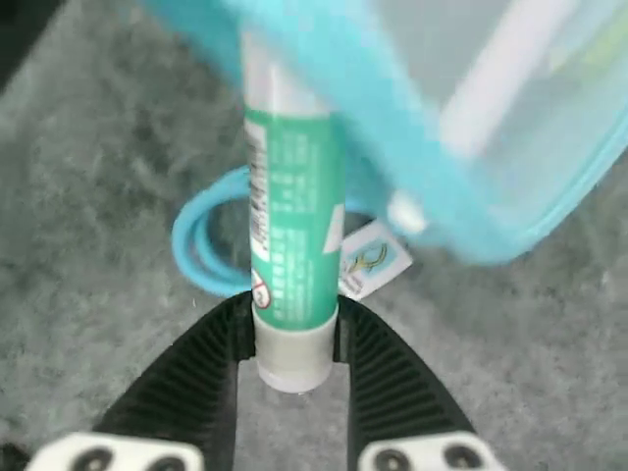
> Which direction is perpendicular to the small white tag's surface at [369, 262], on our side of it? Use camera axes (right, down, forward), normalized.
x=-0.01, y=0.37, z=-0.93
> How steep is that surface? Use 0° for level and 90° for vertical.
1°
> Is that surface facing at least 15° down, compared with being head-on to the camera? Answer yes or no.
Yes
